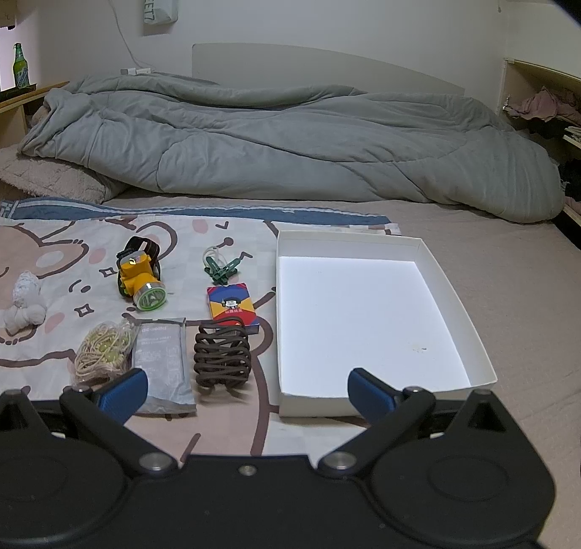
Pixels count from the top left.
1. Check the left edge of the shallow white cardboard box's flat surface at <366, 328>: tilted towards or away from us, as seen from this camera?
Towards us
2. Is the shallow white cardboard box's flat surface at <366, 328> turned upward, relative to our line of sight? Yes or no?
Yes
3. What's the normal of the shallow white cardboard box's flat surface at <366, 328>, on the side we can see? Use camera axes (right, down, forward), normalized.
x=0.07, y=-0.79, z=-0.61
